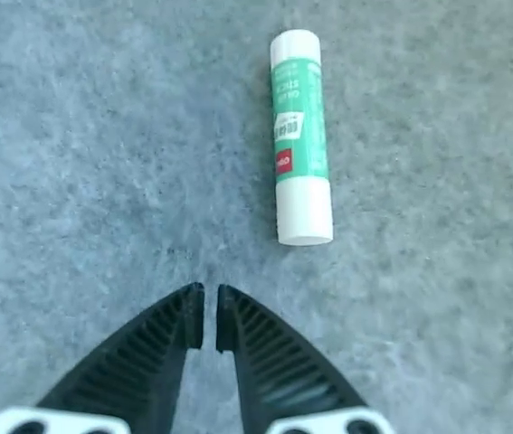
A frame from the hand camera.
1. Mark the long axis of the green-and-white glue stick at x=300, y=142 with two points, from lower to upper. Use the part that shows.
x=306, y=245 and x=293, y=29
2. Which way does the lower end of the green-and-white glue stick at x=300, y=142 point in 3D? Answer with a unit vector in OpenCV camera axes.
(0.03, 0.97, -0.25)
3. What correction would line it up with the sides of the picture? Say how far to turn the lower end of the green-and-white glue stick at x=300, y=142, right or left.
turn it left by 3 degrees
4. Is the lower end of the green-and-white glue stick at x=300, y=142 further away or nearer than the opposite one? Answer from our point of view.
nearer
